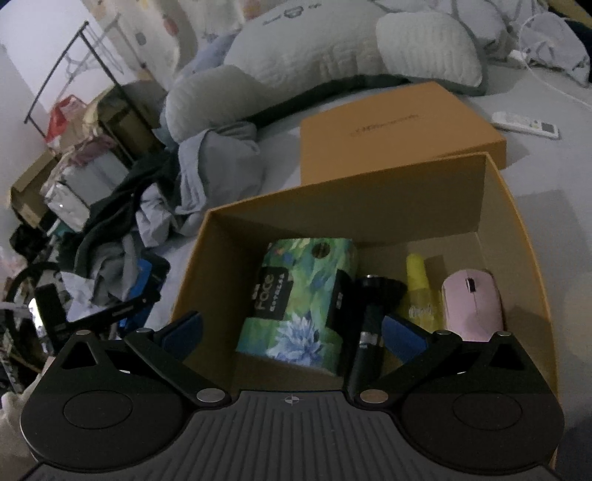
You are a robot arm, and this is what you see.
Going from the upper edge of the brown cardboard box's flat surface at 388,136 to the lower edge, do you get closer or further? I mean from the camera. closer
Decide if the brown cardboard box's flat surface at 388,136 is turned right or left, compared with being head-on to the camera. left
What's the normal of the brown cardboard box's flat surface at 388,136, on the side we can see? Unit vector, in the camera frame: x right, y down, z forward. x=-0.41, y=-0.61, z=-0.68
